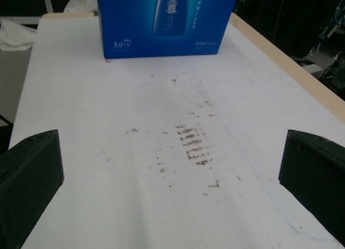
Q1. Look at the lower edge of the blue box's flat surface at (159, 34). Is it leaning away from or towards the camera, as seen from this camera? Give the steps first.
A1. Normal (right, down, forward): (0.28, 0.72, -0.64)
Result: away

